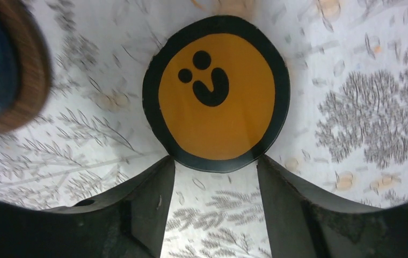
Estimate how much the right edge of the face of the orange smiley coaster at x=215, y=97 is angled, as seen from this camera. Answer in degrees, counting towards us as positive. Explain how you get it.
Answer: Normal (right, down, forward): x=-0.04, y=0.42, z=-0.91
Result: 0
